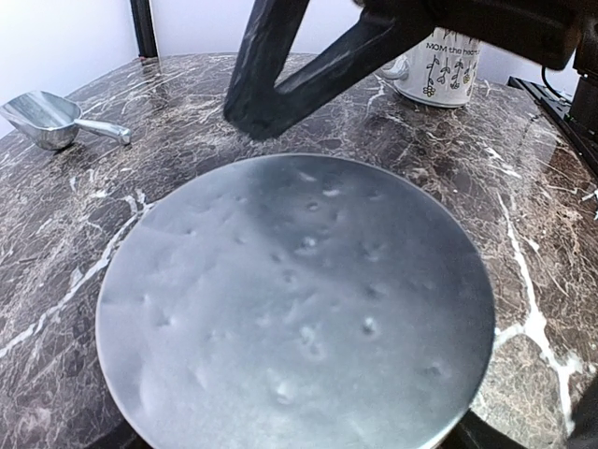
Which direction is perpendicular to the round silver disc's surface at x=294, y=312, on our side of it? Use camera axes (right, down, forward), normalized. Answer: [-0.03, -0.69, -0.72]
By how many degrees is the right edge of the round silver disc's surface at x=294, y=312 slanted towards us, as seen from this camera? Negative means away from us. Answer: 2
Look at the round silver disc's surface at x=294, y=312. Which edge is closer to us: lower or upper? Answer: The lower edge.
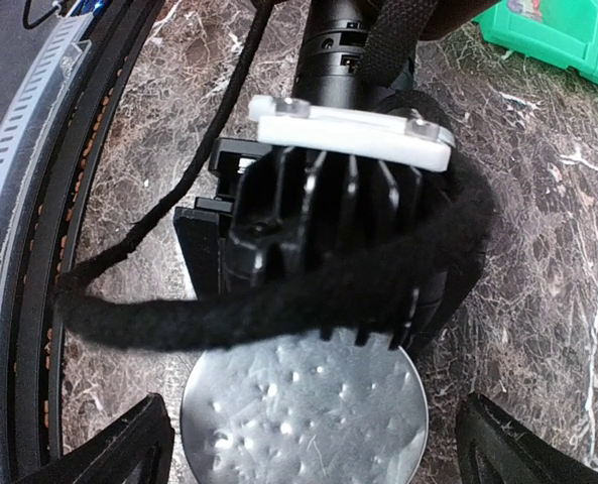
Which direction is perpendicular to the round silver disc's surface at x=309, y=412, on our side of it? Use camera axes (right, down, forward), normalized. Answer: [0.03, -0.39, -0.92]
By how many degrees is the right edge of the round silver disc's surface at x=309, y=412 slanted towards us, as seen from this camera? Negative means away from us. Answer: -3
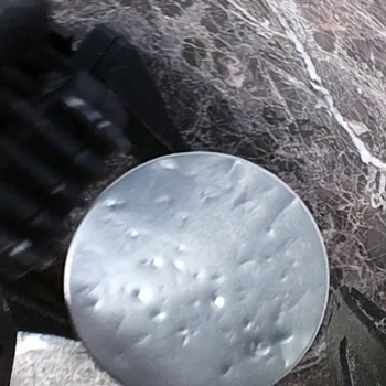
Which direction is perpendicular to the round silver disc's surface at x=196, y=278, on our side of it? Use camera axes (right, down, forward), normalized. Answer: [0.02, -0.26, -0.97]
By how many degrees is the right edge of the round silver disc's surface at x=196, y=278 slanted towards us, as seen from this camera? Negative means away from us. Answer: -2
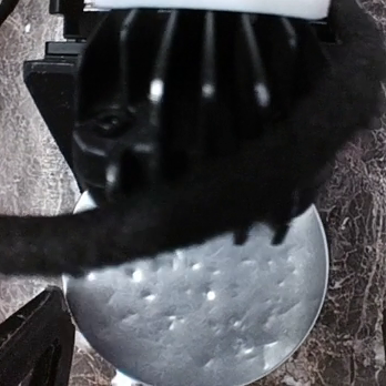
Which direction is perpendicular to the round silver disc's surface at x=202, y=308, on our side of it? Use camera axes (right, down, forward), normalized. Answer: [0.03, -0.05, -1.00]
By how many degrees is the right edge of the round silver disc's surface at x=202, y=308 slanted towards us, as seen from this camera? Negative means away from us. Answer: -3
